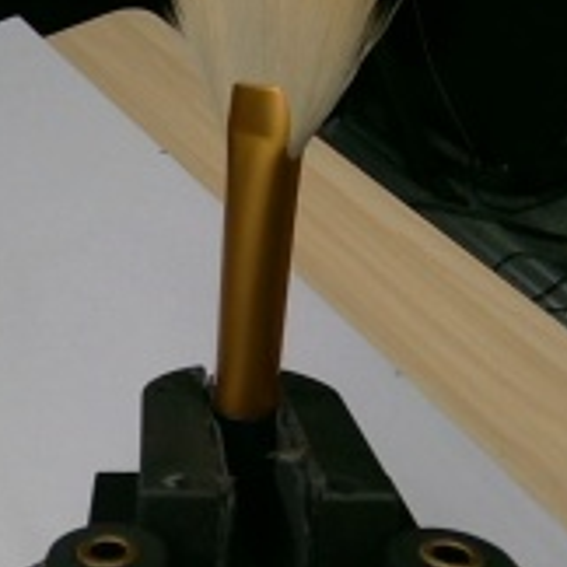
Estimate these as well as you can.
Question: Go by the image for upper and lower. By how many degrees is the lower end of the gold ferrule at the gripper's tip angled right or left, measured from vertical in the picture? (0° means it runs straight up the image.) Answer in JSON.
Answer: {"direction": "left", "degrees": 4}

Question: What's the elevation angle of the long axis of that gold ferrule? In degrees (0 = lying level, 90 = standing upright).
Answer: 62 deg.

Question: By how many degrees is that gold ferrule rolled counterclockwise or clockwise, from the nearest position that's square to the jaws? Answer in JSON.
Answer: {"direction": "none", "degrees": 0}

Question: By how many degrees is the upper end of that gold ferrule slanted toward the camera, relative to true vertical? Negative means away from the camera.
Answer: -28

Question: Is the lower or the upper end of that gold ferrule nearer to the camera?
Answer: The upper end.

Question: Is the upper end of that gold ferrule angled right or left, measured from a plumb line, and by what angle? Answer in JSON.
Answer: {"direction": "right", "degrees": 2}

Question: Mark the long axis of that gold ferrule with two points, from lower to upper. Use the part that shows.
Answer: [246, 419] and [268, 85]

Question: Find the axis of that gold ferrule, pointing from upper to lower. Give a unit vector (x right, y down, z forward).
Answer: (-0.07, 0.95, 0.32)

